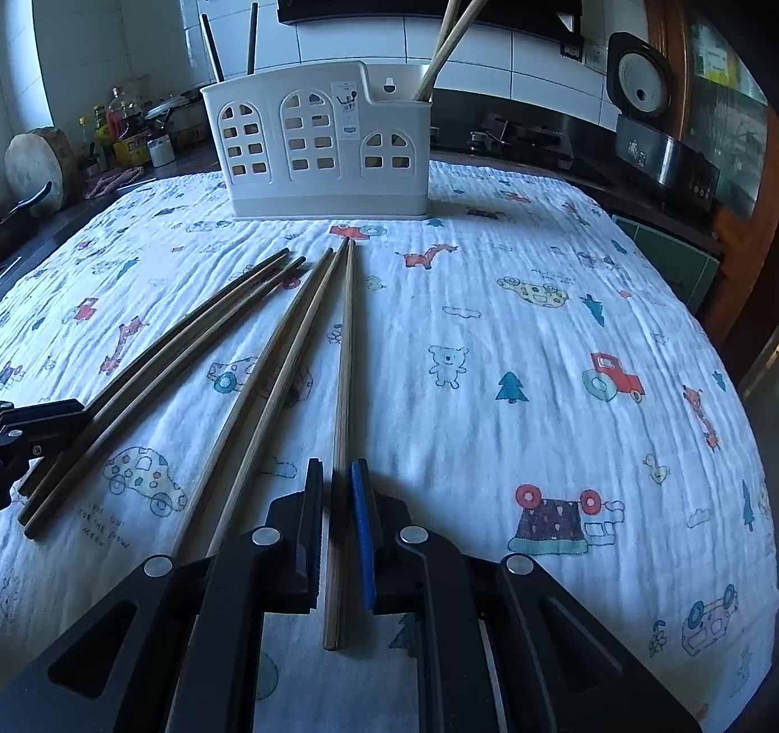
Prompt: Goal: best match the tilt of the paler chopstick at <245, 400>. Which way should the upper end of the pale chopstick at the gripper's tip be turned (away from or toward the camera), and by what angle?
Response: 0°.

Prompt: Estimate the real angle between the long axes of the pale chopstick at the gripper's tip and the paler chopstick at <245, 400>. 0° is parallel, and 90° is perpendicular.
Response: 12°.

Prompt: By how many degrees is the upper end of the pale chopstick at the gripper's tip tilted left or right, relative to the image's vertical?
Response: Right by 3°.

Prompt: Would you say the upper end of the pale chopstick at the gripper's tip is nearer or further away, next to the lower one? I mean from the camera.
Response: Further away.

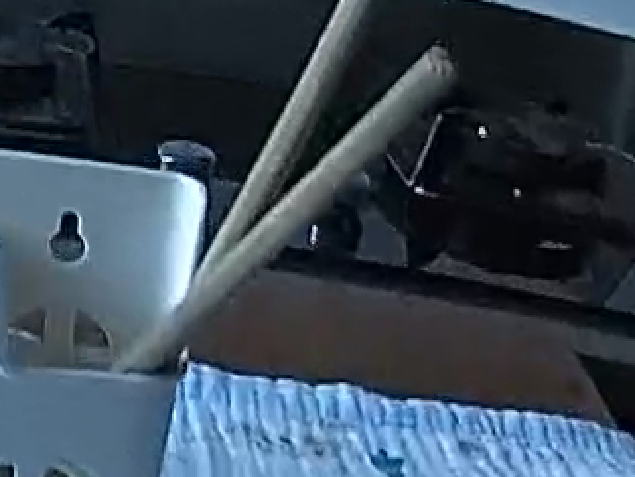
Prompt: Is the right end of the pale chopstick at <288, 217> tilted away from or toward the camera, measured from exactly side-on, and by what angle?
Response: Toward by 36°.

